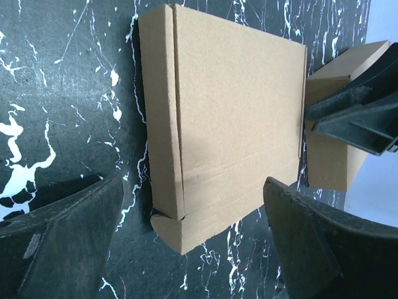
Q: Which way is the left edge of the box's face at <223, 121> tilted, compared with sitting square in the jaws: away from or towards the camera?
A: towards the camera
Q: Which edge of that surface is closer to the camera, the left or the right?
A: the left edge
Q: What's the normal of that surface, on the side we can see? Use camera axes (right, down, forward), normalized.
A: [0.73, 0.13, -0.67]
